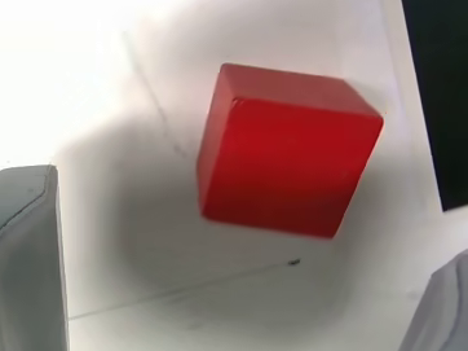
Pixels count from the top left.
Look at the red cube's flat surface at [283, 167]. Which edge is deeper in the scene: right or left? right
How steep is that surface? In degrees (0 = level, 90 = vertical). 2 deg
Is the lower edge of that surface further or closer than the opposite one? further
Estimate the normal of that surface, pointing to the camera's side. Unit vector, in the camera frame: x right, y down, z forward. x=0.07, y=0.42, z=-0.91
